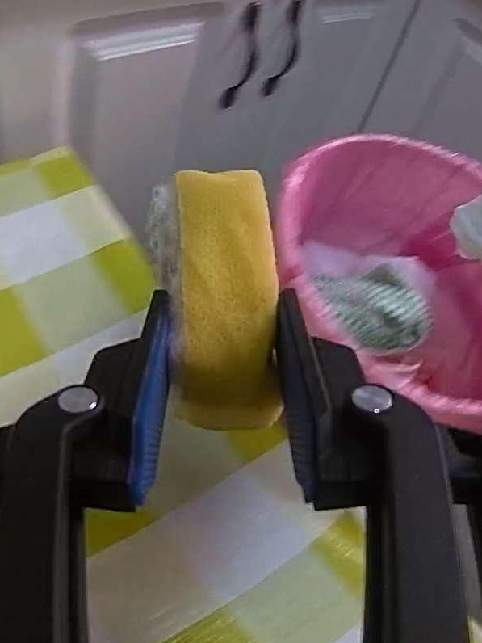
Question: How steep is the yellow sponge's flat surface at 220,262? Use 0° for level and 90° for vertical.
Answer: 16°

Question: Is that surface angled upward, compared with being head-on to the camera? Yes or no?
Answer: yes

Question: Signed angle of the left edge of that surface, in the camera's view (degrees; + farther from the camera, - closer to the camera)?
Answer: -4

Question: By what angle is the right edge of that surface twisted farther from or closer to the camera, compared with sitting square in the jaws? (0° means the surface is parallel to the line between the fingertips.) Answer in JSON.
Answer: {"direction": "farther", "degrees": 3}

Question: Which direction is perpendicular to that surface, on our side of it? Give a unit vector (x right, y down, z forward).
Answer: [0.10, -0.30, -0.95]

